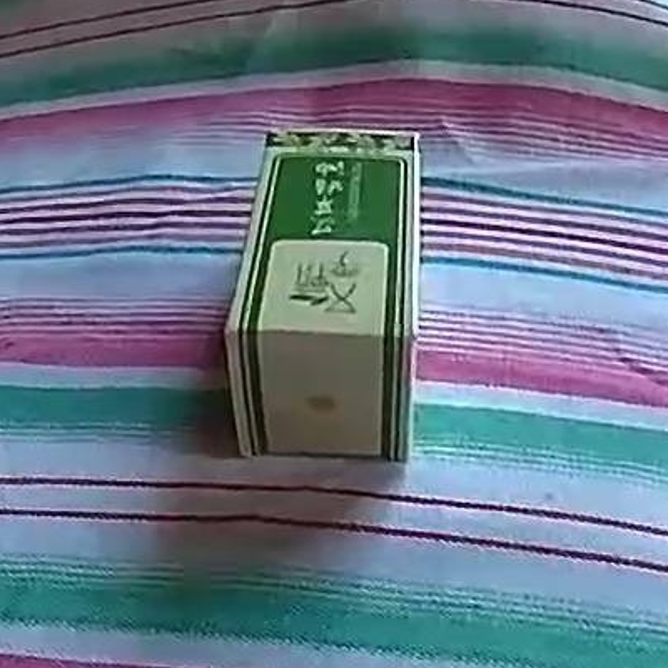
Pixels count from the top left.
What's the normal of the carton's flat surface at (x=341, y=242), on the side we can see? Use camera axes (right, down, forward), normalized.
x=-0.03, y=-0.76, z=-0.65
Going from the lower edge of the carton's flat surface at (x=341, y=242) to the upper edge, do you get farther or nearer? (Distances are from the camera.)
Farther
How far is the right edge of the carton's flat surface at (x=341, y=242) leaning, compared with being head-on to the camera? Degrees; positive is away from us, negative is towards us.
-3
